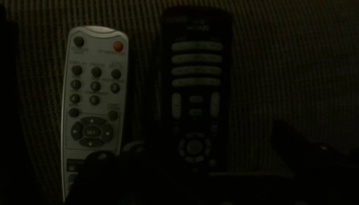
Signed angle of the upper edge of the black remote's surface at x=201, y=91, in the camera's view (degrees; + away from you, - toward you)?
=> -2
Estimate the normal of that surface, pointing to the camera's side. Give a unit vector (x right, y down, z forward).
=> [0.01, 0.08, -1.00]
